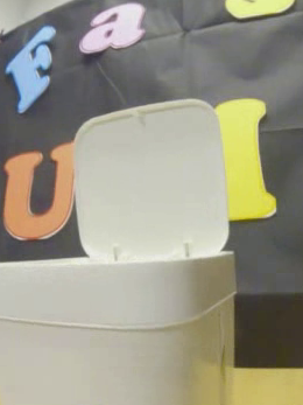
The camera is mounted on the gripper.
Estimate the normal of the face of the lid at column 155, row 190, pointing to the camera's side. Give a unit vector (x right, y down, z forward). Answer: (-0.44, -0.09, -0.89)
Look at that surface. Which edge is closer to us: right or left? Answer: right
